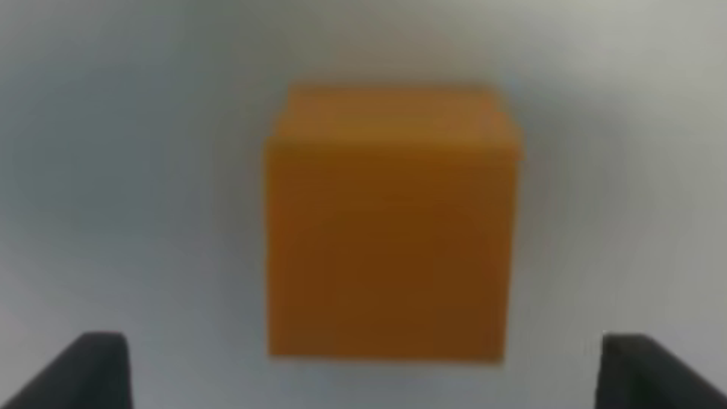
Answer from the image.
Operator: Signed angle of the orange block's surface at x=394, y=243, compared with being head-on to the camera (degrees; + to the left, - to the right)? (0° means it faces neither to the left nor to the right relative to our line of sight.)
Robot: 0
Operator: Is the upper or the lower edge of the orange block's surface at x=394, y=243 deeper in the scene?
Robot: lower
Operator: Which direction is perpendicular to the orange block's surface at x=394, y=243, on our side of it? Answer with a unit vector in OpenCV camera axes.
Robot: (-0.02, 0.38, -0.93)
